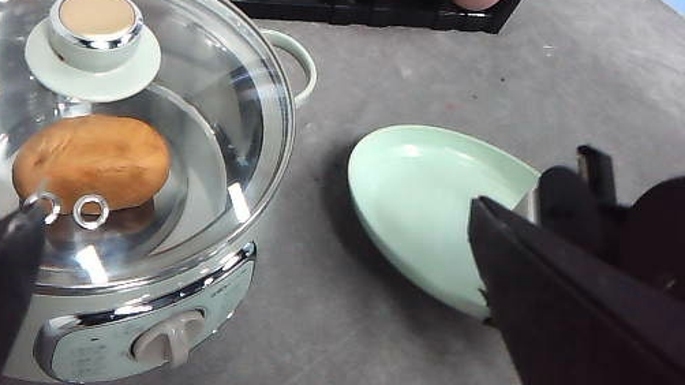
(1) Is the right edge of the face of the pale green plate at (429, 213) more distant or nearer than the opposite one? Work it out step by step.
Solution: Normal (right, down, forward): (0.30, -0.54, -0.79)
Result: More distant
